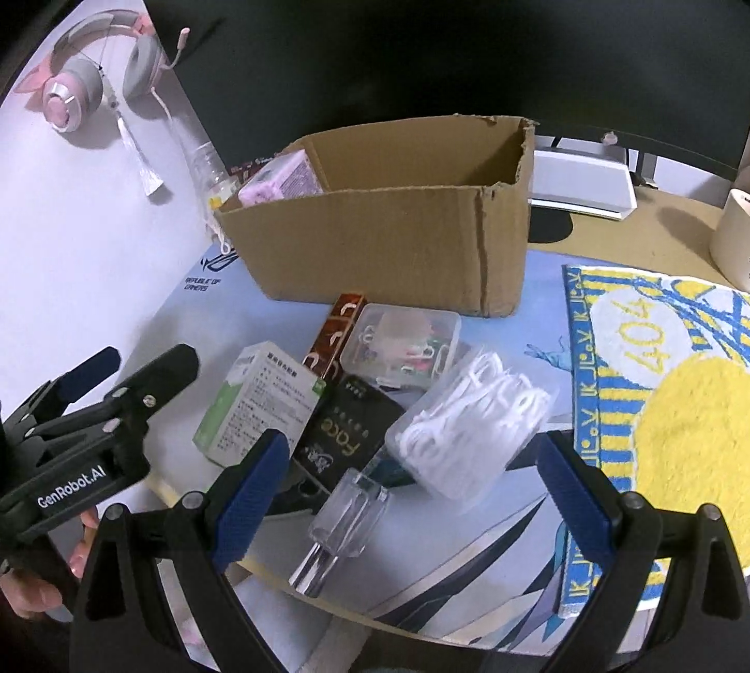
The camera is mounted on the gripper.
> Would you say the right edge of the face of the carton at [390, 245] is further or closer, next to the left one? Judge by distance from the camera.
closer
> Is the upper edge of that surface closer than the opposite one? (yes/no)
yes
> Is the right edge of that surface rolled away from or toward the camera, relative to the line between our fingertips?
toward the camera
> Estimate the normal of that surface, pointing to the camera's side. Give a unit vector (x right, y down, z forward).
x=-0.34, y=0.81, z=-0.47
